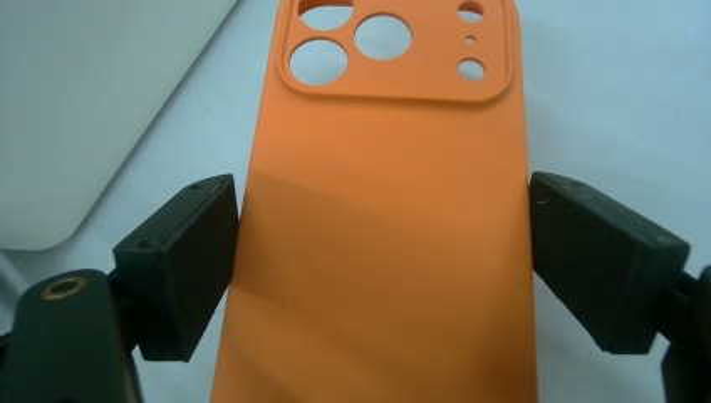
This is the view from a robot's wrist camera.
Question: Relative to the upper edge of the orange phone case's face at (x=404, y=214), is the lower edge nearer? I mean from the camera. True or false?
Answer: true

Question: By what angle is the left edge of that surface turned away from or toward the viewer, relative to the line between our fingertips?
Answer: 4° away from the viewer

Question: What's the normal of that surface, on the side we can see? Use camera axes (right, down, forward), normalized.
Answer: [-0.06, -0.21, -0.98]

